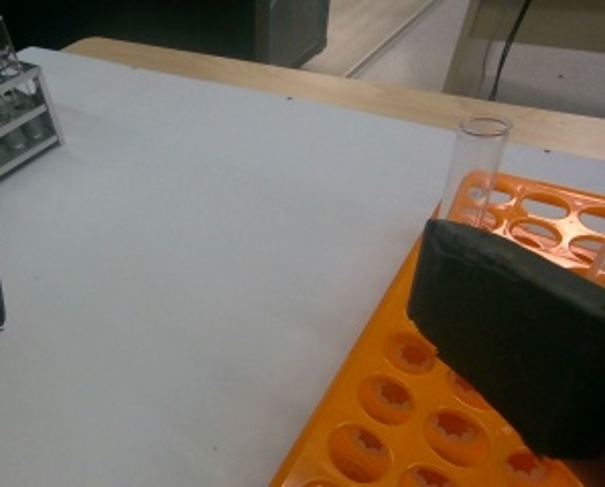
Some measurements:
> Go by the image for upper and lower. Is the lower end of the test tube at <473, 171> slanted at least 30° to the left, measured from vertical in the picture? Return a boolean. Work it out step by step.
Ends: lower <459, 223>; upper <487, 116>
Result: false
